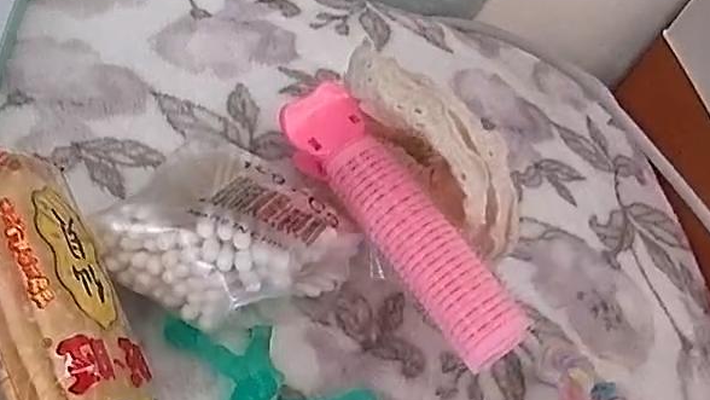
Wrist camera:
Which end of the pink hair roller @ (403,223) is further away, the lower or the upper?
the upper end
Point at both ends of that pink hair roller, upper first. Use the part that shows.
(292,99) and (506,354)
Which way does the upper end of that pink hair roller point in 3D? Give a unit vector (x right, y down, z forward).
x=-0.58, y=-0.69, z=0.43
